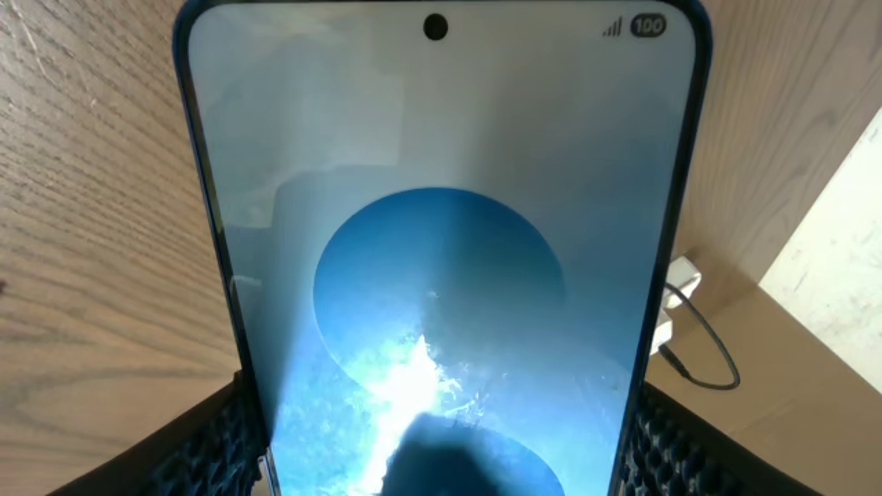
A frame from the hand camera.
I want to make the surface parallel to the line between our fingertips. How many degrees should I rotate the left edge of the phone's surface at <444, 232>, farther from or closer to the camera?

turn it closer to the camera by 2 deg

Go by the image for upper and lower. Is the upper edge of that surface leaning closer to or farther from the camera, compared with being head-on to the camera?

closer

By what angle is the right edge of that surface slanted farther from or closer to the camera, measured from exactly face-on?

closer by 3 deg

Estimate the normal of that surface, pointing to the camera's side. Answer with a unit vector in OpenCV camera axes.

x=-0.05, y=0.38, z=-0.92

